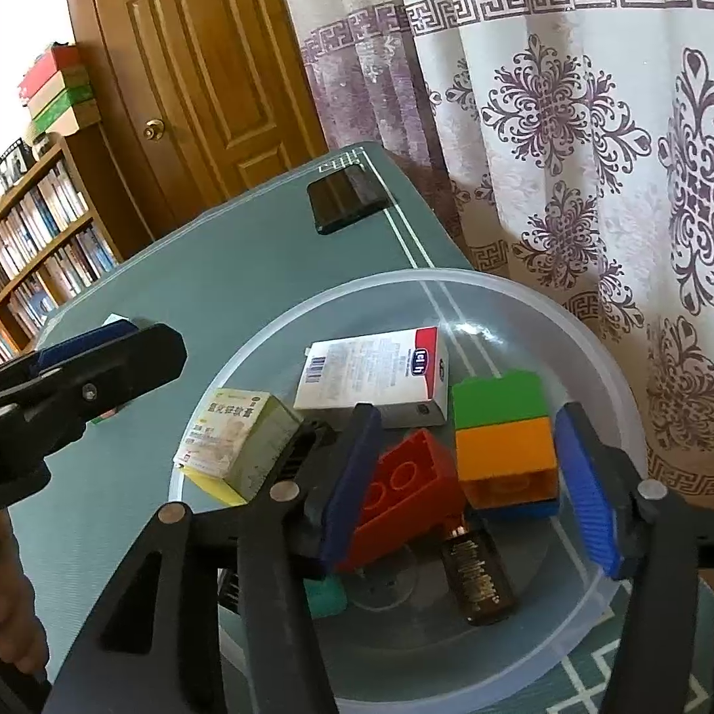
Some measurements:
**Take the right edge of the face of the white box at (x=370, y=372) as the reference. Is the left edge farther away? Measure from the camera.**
yes

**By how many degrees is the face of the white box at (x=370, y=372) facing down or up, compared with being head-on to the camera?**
38 degrees up

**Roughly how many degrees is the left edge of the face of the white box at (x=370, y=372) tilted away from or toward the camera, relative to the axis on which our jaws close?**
10 degrees away

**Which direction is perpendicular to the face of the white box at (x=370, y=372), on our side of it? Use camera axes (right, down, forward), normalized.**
x=-0.37, y=-0.61, z=-0.70

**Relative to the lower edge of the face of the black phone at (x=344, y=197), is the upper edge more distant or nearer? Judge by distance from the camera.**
more distant

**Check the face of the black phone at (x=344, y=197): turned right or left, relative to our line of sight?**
left

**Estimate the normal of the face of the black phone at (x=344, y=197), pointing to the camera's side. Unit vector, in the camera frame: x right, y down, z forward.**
x=-0.40, y=-0.64, z=-0.65

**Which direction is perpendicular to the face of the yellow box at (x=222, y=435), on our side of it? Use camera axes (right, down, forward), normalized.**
x=-0.37, y=-0.66, z=-0.65

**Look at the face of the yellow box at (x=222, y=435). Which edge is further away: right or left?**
left

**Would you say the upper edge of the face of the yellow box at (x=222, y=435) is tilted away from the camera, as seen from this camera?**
yes

